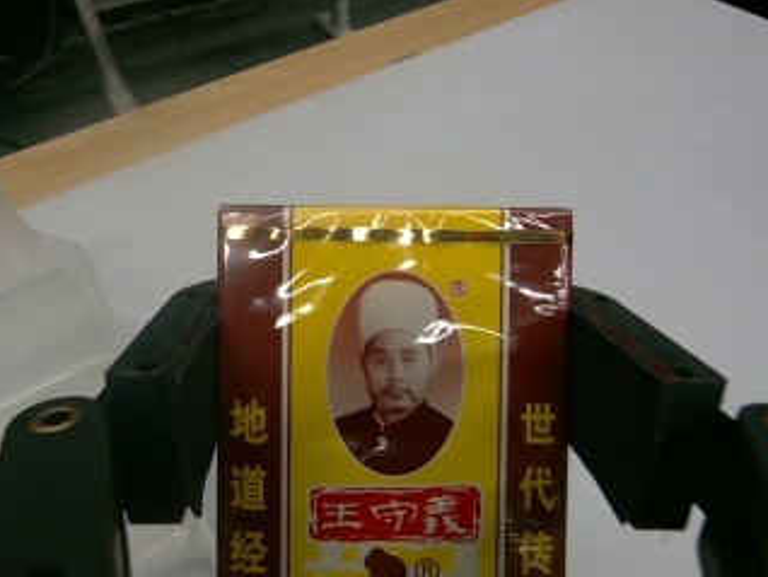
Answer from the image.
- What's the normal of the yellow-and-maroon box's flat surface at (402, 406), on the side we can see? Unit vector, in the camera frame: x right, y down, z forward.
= (0.07, -0.02, -1.00)
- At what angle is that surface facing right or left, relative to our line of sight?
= Right by 6°
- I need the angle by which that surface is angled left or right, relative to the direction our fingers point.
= Left by 1°
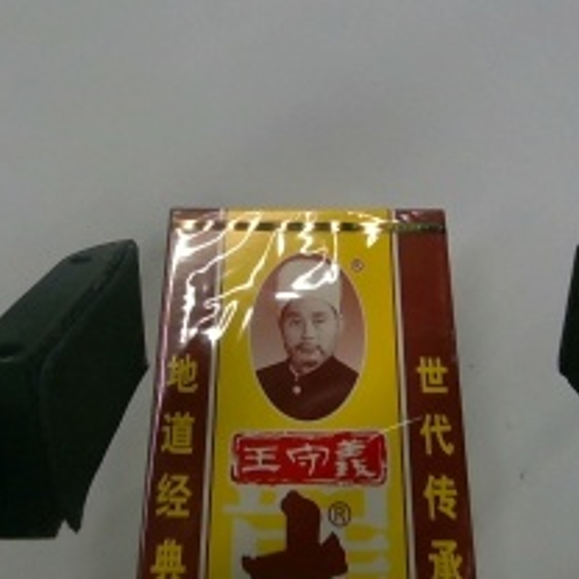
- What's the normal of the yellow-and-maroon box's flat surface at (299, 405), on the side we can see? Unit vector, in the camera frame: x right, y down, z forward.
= (0.00, -0.30, -0.95)
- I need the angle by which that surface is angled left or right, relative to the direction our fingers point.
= Right by 1°
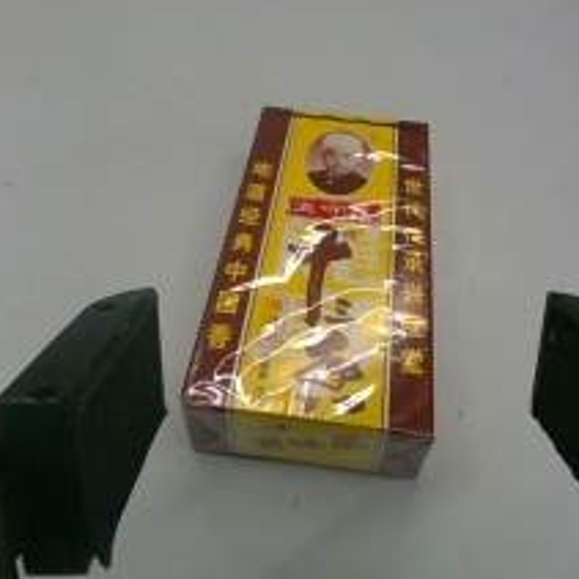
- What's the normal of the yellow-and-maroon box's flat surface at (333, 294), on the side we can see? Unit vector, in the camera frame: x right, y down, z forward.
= (0.03, -0.63, -0.78)
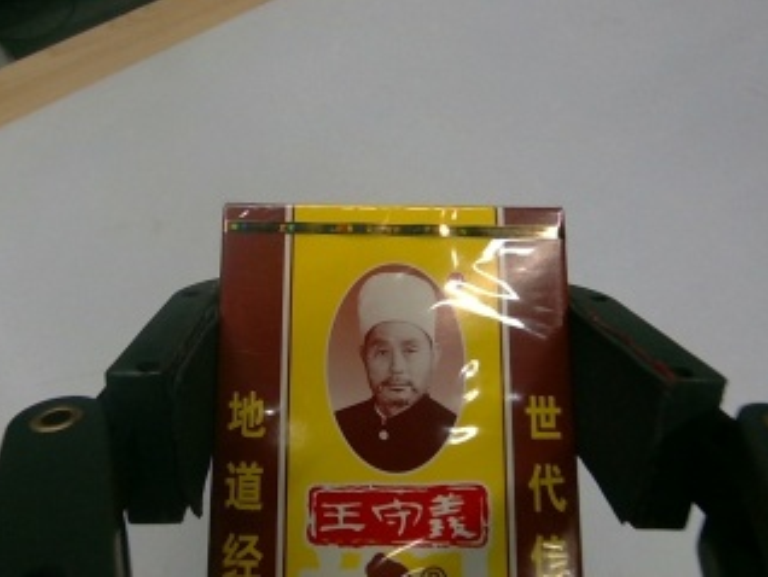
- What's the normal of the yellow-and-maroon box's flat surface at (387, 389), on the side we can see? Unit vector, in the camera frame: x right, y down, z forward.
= (0.08, -0.16, -0.98)
